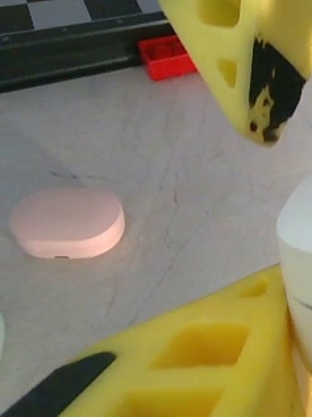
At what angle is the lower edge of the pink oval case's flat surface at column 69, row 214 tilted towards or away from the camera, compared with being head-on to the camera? towards by 36°
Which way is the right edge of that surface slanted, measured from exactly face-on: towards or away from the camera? towards
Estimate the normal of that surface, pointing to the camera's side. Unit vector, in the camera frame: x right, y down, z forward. (-0.12, -0.58, -0.81)
